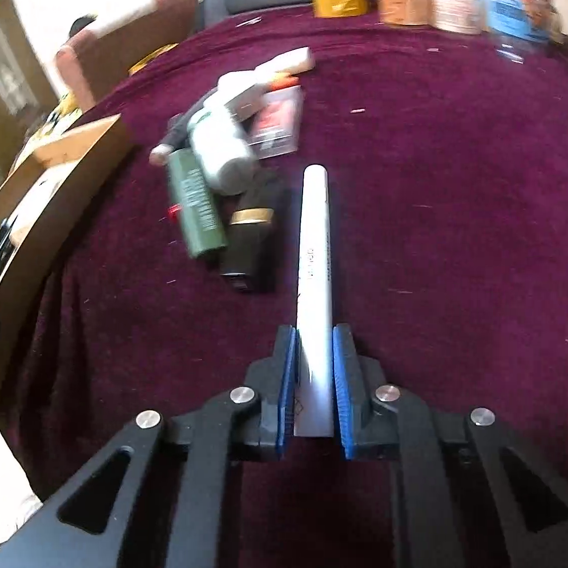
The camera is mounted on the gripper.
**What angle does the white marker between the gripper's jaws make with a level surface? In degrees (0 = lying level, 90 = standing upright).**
0 deg

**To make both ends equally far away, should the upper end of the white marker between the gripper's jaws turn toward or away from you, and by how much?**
turn it toward me by 32 deg

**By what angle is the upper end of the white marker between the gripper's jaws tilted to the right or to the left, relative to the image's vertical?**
0 deg

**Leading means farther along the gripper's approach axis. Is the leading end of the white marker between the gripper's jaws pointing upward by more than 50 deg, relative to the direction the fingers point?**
no

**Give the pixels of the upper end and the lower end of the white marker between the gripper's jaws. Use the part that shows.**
(314, 164) and (315, 438)

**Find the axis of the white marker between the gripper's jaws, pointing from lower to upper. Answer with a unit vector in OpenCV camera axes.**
x=0.05, y=-0.87, z=0.49

